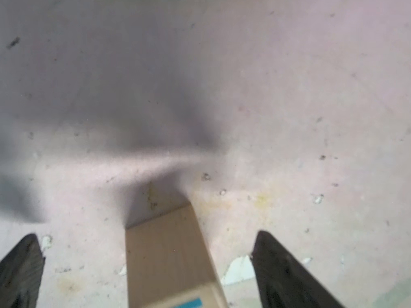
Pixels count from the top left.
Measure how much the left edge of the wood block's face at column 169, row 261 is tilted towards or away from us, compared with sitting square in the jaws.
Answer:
away from us by 18 degrees
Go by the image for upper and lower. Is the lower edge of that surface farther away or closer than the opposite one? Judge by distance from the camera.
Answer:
closer
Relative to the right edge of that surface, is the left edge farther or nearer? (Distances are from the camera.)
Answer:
farther
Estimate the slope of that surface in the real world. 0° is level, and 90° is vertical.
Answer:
87 degrees
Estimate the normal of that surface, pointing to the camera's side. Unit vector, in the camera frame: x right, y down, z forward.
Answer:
[-0.19, -0.70, -0.69]
